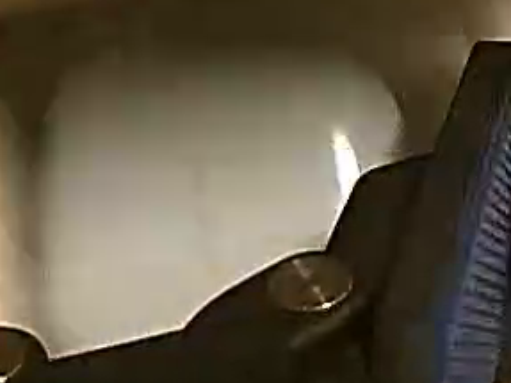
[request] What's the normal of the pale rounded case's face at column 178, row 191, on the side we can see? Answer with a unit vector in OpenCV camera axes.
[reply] (-0.28, -0.22, -0.93)
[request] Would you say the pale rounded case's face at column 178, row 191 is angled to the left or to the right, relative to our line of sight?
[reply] left
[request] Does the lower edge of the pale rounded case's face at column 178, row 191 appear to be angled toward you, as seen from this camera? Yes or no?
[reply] yes
